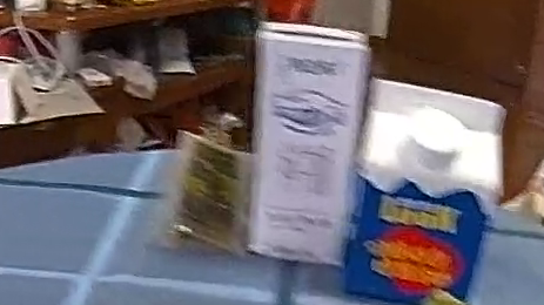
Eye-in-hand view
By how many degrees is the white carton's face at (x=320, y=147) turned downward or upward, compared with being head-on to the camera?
downward by 20 deg
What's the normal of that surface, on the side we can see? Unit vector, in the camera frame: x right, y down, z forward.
x=-0.06, y=0.35, z=-0.93
